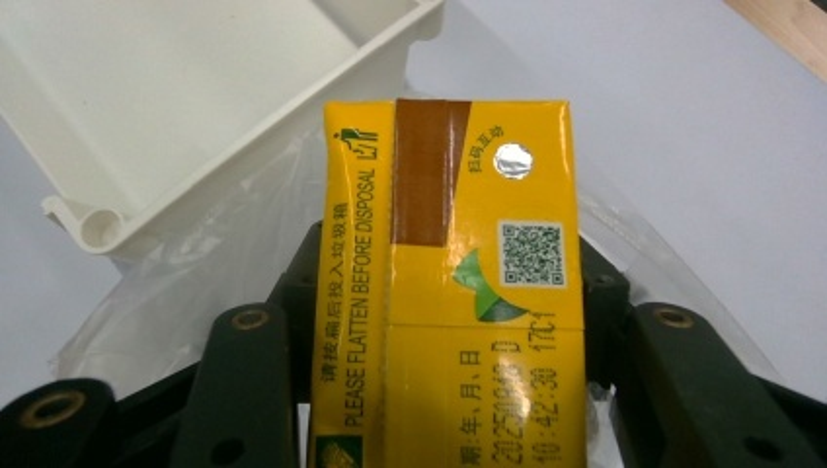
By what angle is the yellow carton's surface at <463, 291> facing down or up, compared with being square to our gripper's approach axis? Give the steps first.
Normal (right, down, forward): (-0.02, -0.21, -0.98)
Fingers: (-0.01, -0.31, 0.95)
Result: 30° up.
